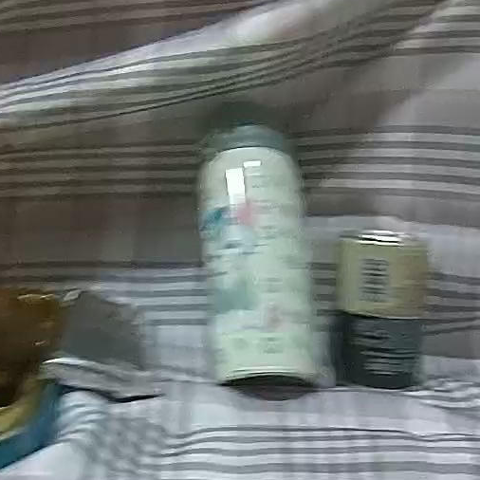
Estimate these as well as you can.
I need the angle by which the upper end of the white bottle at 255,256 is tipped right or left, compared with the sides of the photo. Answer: 6 deg left
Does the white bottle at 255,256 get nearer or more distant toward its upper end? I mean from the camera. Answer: more distant
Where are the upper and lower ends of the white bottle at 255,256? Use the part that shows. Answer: 239,122 and 266,392
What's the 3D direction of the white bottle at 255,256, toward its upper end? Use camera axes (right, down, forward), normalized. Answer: [-0.07, -0.89, 0.45]
